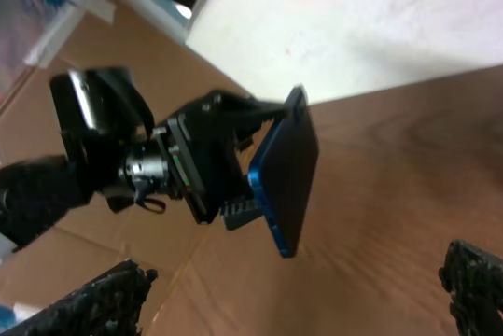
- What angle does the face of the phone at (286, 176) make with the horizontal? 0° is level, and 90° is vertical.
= 62 degrees.
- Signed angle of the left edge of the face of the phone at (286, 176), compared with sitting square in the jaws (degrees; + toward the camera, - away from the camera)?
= 68
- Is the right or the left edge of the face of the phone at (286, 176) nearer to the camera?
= Left.
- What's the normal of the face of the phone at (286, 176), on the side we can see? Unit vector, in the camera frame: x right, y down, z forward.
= x=0.89, y=-0.13, z=-0.45
